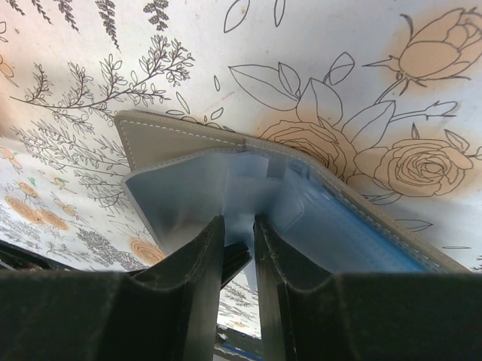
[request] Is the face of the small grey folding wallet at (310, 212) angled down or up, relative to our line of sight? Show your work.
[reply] Normal (right, down, forward): [-0.44, 0.57, -0.69]
Result: down
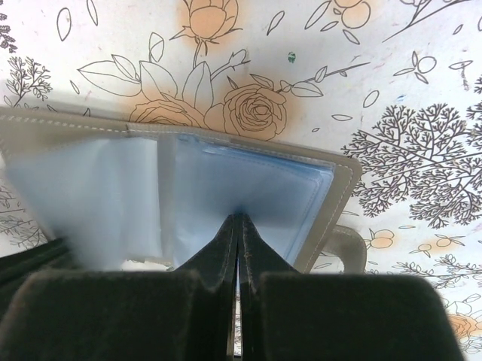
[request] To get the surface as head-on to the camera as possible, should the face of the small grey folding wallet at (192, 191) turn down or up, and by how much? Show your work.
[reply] Normal (right, down, forward): [-0.12, 0.59, -0.80]
Result: turn it up by 40°
